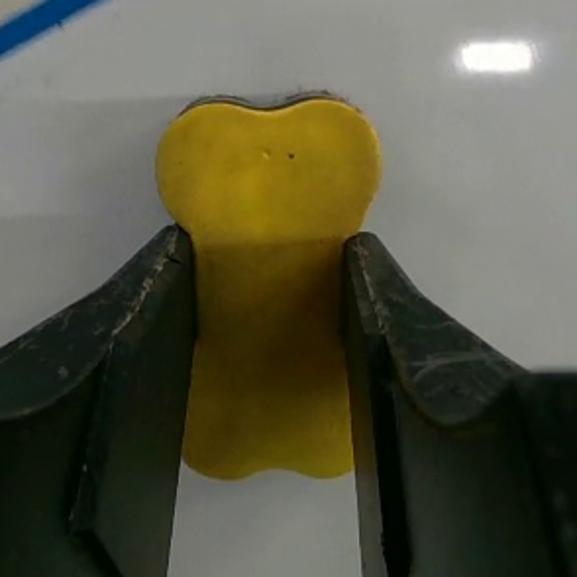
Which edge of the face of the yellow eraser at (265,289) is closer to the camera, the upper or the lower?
Upper
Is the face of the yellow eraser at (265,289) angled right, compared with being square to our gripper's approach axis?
Yes
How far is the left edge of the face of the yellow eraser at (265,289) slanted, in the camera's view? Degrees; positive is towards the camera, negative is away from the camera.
4
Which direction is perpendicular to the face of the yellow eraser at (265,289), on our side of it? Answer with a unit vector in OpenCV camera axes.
x=0.09, y=0.34, z=-0.94
